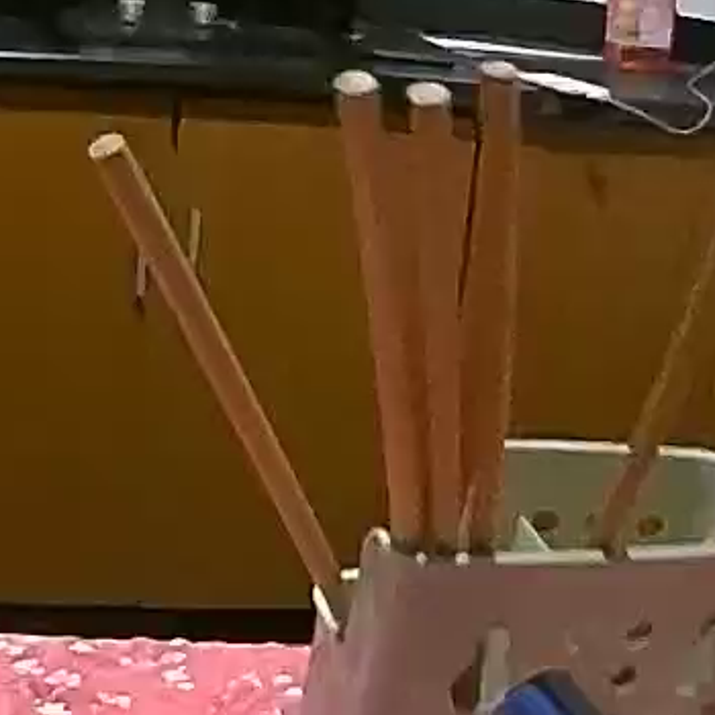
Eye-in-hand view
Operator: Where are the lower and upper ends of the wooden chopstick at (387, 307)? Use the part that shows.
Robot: (407, 546) and (356, 69)
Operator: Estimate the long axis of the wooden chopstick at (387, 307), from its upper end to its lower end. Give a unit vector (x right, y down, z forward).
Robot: (0.09, 0.73, 0.68)
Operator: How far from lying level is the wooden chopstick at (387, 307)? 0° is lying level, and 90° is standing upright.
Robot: 61°.
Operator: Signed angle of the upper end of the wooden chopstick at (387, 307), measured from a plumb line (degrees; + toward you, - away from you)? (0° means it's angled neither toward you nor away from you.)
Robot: 27
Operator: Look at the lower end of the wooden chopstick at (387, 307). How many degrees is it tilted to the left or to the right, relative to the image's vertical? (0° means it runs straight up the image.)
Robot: 6° to the right.
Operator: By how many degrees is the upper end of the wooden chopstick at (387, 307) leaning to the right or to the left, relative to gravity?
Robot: 12° to the left.
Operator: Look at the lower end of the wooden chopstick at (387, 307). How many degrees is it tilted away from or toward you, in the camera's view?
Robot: 42° away from me.
